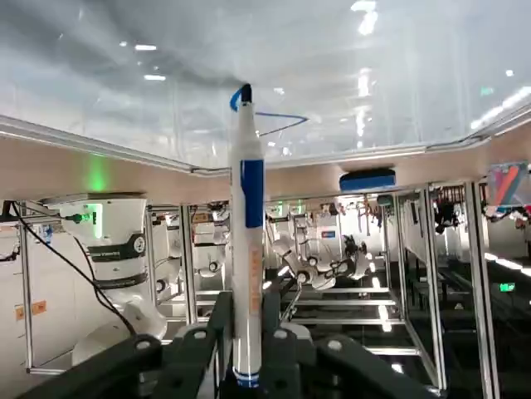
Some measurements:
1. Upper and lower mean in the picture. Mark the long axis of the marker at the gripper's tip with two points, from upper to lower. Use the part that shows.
[246, 84] and [246, 387]
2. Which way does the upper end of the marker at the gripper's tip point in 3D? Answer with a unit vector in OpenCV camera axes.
[0.01, -0.99, -0.16]
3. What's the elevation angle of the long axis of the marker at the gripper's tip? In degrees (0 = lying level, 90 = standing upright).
79°.
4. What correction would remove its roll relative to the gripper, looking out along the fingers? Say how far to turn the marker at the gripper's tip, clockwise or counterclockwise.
Turn it CCW by 1°.
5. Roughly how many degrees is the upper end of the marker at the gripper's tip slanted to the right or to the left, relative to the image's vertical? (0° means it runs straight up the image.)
0°.
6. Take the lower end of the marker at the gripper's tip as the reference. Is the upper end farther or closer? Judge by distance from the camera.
Closer.
